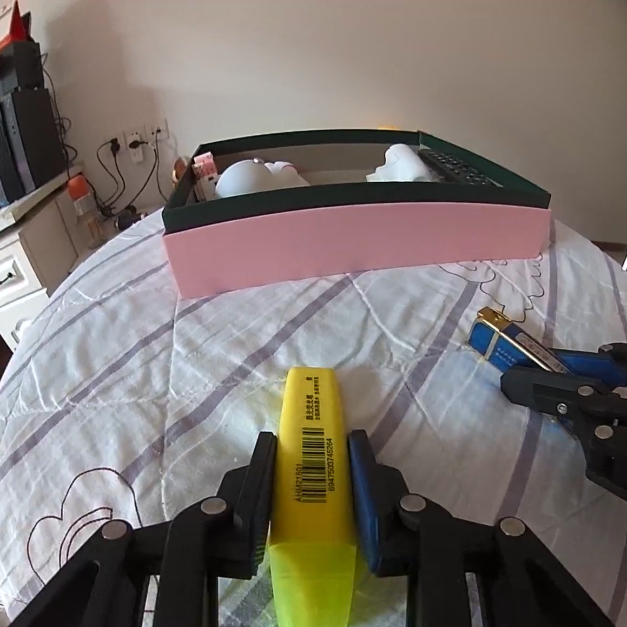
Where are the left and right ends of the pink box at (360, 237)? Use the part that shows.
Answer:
(168, 271) and (552, 231)
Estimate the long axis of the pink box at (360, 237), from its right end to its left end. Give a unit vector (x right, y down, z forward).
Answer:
x=-0.98, y=0.17, z=-0.13
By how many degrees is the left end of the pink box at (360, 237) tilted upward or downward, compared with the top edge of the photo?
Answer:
6 degrees down
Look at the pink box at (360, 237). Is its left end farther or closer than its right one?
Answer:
closer
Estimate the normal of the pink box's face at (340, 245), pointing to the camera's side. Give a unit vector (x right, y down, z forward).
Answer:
x=0.20, y=0.59, z=-0.78
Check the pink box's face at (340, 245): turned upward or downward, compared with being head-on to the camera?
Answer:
down
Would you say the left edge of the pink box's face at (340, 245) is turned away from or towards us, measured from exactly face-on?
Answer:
towards
